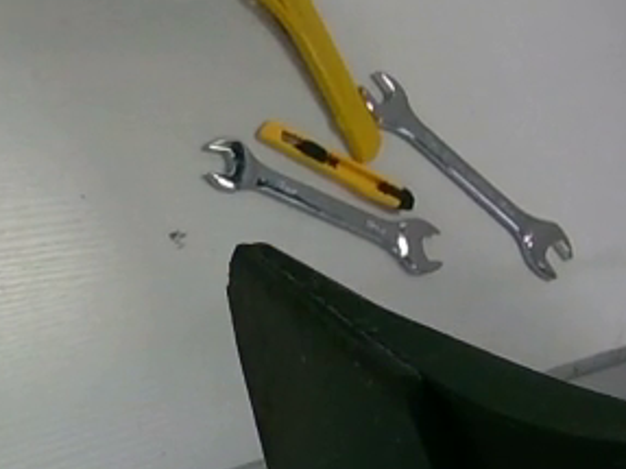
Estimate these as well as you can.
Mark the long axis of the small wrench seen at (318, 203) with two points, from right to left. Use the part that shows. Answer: (445, 258) and (202, 154)
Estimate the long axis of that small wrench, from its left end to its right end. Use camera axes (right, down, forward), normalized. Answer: x=0.77, y=0.33, z=0.55
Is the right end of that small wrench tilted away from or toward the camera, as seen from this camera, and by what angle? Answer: 33° away.
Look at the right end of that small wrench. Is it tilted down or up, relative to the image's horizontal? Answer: Down.
